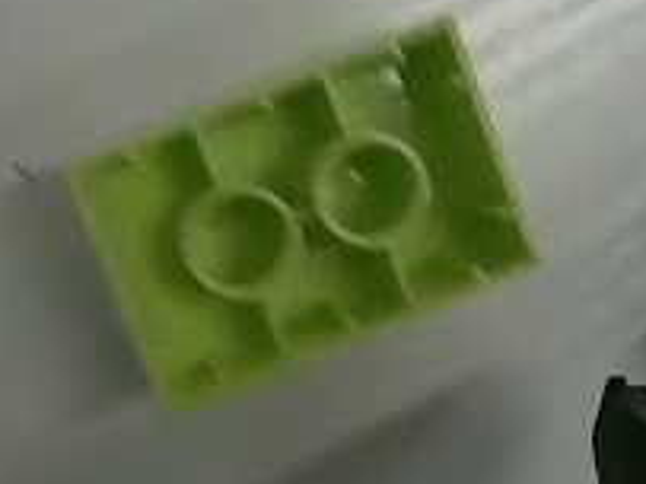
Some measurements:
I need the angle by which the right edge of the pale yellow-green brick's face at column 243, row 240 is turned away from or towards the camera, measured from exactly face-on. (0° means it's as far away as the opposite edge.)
away by 5°

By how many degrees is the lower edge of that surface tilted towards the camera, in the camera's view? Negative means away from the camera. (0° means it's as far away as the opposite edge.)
-6

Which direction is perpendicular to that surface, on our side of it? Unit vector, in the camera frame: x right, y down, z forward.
(0.14, 0.11, -0.98)

